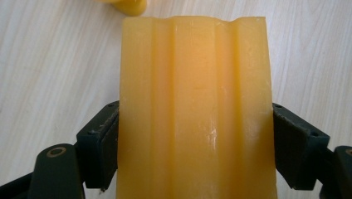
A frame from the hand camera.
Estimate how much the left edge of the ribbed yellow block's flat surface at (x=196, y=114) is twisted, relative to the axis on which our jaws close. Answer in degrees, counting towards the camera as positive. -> 0
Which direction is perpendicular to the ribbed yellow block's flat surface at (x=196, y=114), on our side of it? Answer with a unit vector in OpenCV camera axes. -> [0.00, -0.12, -0.99]
